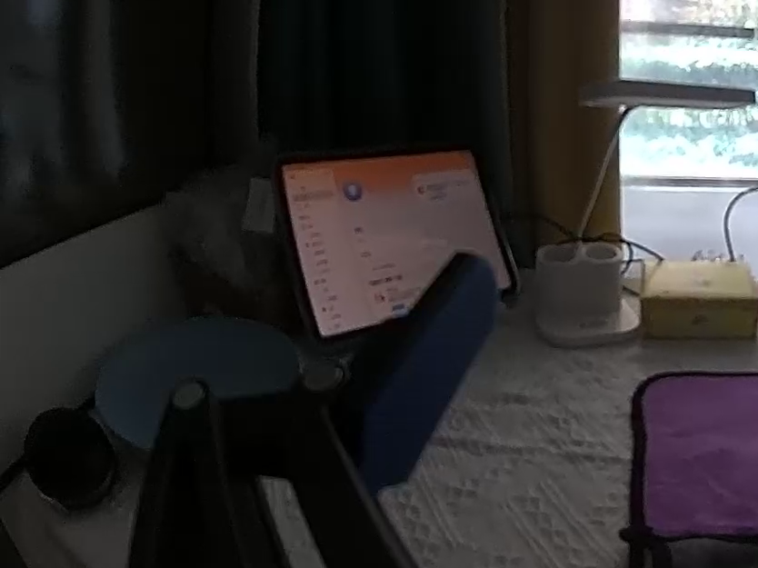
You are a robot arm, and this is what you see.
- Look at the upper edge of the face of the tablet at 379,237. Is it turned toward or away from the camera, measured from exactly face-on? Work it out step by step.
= Normal (right, down, forward): x=0.33, y=-0.13, z=-0.94
Result: away from the camera
